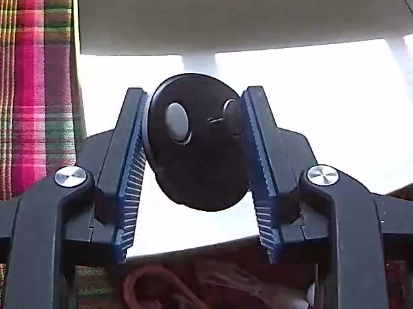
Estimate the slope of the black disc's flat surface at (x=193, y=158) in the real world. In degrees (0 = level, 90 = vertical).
34 deg
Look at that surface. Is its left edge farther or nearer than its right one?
nearer
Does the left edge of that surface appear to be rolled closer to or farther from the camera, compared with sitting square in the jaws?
closer
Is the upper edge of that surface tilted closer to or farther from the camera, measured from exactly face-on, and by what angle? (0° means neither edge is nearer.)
15 deg closer
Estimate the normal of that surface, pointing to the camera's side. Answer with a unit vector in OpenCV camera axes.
x=0.34, y=0.24, z=-0.91
